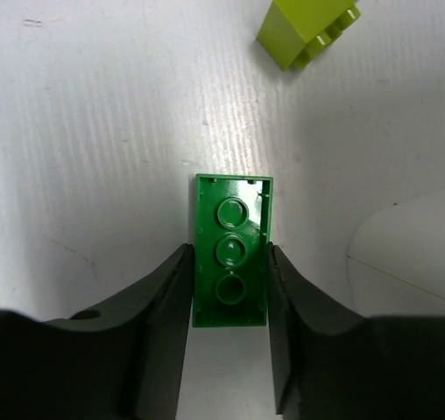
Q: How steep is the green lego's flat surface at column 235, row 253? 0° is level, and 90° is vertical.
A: 1°
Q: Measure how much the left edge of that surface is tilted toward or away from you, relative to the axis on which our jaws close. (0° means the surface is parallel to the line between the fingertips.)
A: 8° toward me
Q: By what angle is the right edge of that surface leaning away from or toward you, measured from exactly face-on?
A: 6° away from me
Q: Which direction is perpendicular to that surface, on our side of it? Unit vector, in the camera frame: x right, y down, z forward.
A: [0.07, 0.05, -1.00]
